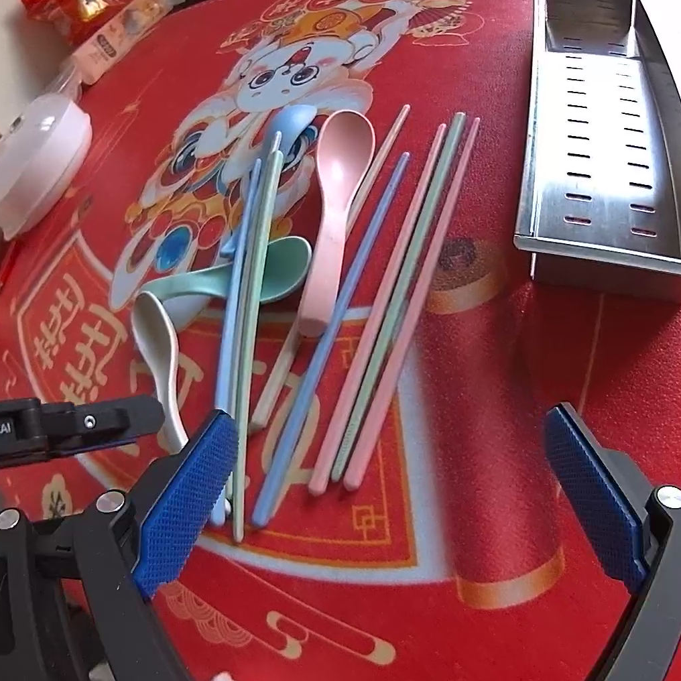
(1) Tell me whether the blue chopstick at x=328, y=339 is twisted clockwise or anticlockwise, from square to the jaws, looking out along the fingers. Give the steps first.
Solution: Ends: upper x=406, y=152; lower x=256, y=526
Axis, lower to upper (right, down, forward): (0.36, -0.91, 0.22)
Fingers: (0.10, -0.33, 0.94)
Result: Clockwise.
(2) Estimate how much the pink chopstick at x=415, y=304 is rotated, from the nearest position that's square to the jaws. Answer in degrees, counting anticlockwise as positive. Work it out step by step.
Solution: Ends: upper x=478, y=118; lower x=348, y=489
Axis, lower to upper (right, down, forward): (0.36, -0.91, 0.20)
Fingers: (0.10, -0.33, 0.94)
Result: -23
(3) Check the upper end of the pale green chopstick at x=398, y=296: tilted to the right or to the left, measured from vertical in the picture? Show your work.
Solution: Ends: upper x=462, y=112; lower x=334, y=480
Result: To the right.
